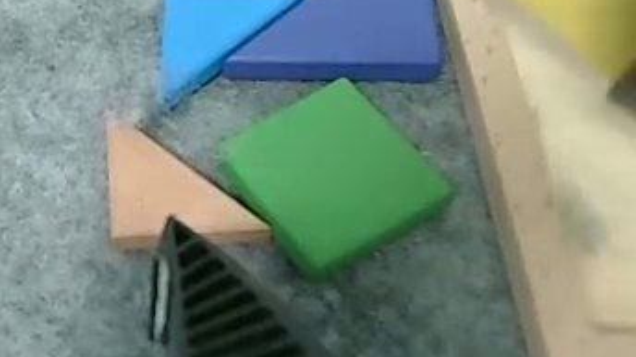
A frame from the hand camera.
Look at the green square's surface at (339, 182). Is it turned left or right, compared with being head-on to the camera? right
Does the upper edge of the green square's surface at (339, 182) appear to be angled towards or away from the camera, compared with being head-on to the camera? away
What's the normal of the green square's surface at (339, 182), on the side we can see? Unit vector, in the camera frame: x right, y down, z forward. (0.19, -0.35, -0.92)
